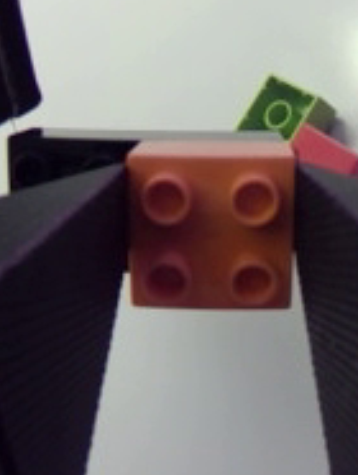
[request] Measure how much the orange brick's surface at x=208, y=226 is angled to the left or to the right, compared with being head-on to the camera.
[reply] 4 deg left.
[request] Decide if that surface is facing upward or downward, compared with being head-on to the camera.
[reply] Down.
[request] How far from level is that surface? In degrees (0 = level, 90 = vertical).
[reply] 44 deg.
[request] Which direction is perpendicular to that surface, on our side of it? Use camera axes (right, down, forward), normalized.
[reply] x=-0.12, y=0.32, z=-0.94
